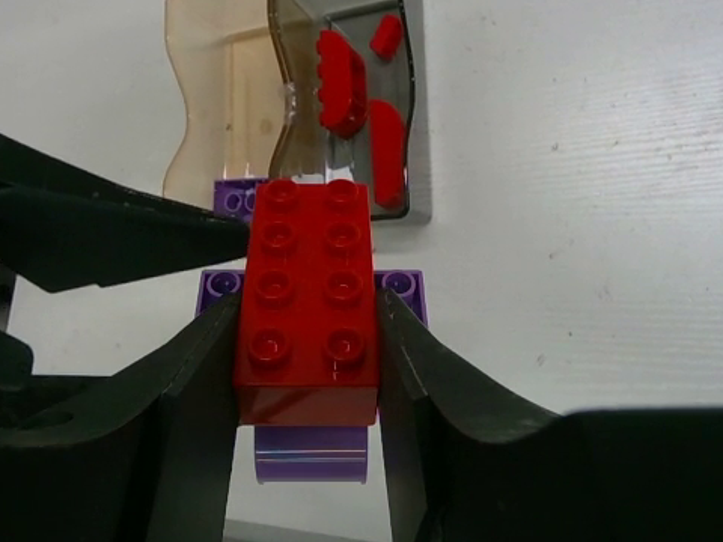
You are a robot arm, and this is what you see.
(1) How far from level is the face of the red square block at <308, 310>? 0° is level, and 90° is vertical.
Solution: 44°.
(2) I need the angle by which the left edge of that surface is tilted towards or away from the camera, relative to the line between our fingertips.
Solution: Towards the camera by 3°.
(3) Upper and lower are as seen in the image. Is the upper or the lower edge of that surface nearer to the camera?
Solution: The lower edge.
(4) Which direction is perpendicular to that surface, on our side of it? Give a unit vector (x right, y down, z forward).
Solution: [0.07, -0.62, -0.78]
